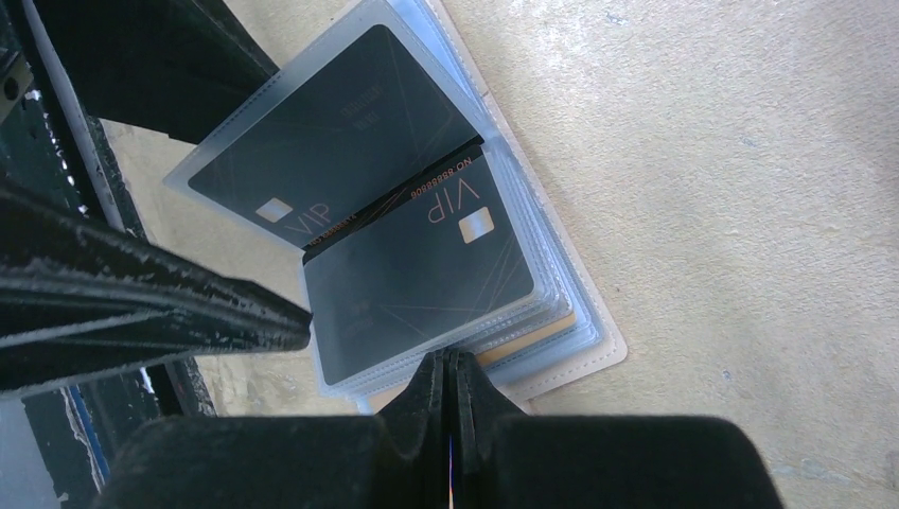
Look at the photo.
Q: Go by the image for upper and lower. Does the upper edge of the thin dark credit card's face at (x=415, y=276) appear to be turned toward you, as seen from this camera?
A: no
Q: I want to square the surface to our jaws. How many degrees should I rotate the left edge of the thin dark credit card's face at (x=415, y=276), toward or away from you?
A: turn it toward me by 30 deg
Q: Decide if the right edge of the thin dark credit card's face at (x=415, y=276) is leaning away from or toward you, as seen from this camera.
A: toward me
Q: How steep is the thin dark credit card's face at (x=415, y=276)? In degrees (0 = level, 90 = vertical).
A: 21 deg
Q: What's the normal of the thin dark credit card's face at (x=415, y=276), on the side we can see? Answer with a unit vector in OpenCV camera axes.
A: x=-0.50, y=-0.23, z=-0.84
